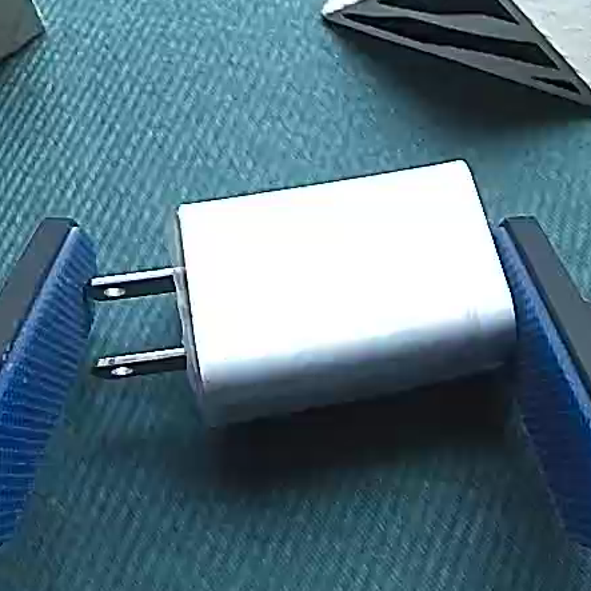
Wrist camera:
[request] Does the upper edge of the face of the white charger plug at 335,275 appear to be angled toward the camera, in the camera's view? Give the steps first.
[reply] Normal (right, down, forward): (-0.01, -0.36, -0.93)
Result: No
